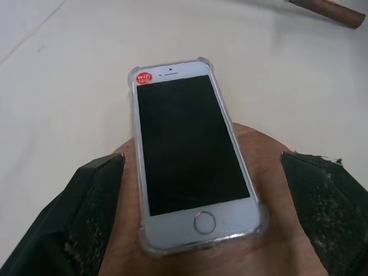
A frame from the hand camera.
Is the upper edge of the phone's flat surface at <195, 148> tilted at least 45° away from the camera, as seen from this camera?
no
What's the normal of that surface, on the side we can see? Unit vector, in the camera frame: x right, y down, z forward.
(-0.02, -0.53, -0.85)
